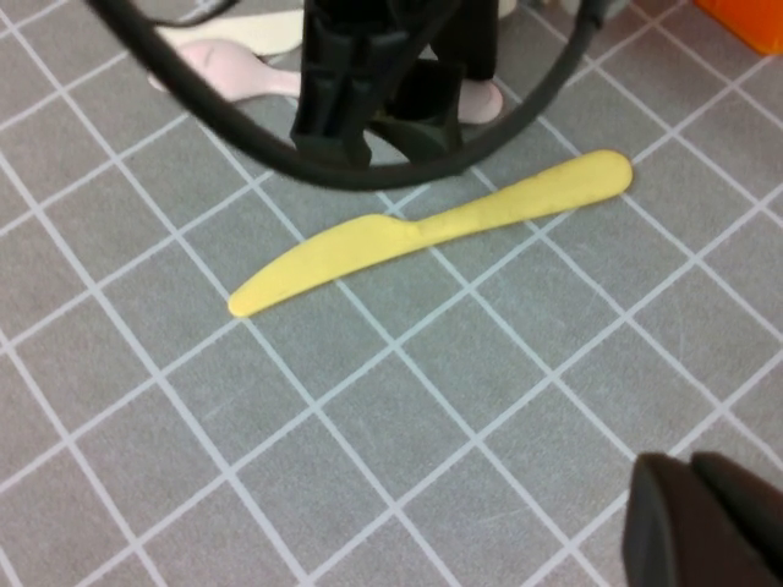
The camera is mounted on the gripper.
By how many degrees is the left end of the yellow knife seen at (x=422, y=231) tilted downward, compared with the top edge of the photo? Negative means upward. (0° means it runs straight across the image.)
17
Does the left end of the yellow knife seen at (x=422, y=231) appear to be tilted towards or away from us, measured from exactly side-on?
Towards us.
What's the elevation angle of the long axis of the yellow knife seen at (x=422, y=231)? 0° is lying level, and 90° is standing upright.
1 degree.
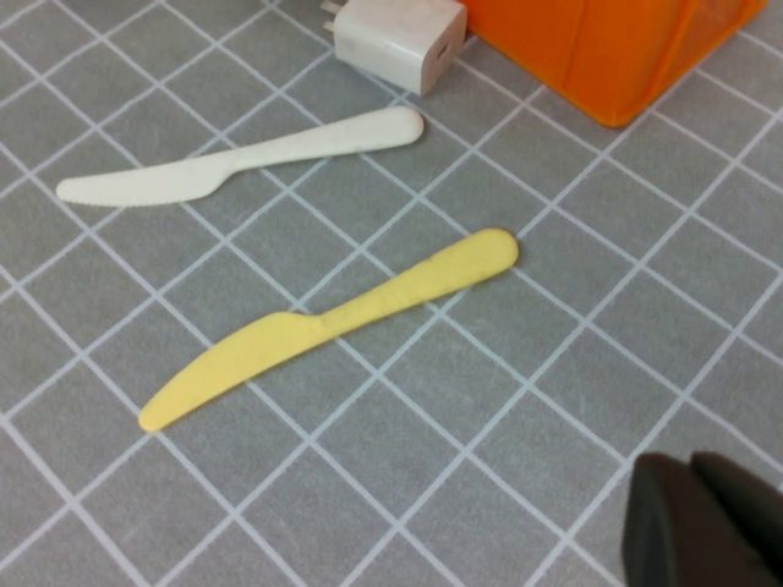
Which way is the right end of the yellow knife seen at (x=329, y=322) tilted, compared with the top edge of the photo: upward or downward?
Upward.
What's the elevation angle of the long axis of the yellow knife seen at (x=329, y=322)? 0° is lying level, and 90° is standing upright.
1 degree.
